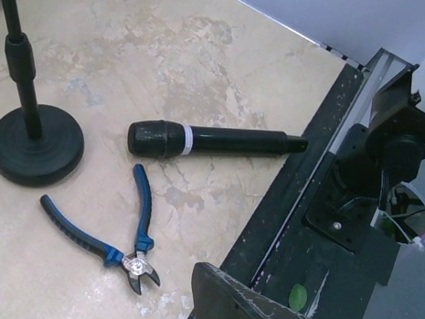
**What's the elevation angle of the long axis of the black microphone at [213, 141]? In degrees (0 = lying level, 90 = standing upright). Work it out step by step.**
Ends: right [307, 144]; left [128, 139]
Axis, left to right (right, down, forward): [0.87, 0.03, 0.48]
Up: [0.34, -0.56, -0.75]
Result: 5°

